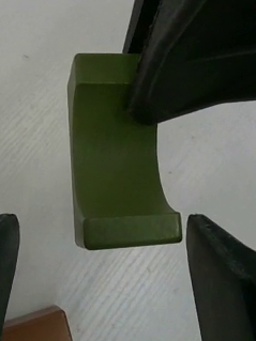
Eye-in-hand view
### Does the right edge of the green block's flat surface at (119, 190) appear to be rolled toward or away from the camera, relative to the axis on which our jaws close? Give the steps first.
Normal (right, down, forward): (0.26, -0.28, -0.92)
Line between the fingertips: (1.00, 0.01, 0.03)
Result: Away

